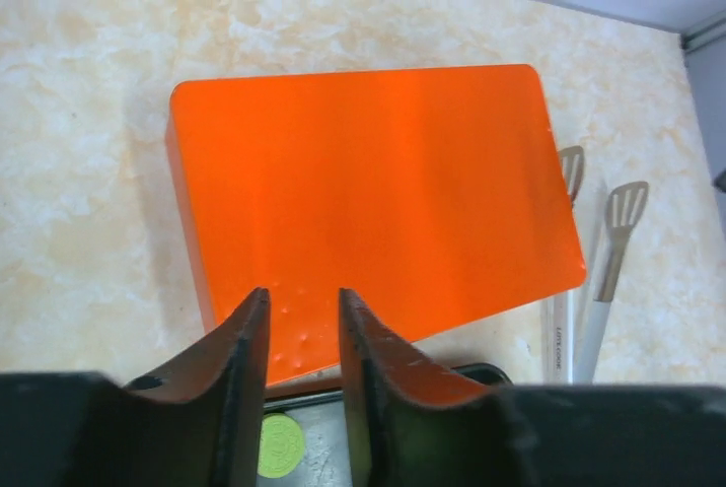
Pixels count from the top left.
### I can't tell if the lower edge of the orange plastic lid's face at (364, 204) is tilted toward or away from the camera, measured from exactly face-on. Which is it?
toward

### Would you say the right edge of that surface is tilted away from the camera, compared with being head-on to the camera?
yes

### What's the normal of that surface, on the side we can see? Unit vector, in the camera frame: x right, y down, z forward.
(0.45, -0.16, -0.88)

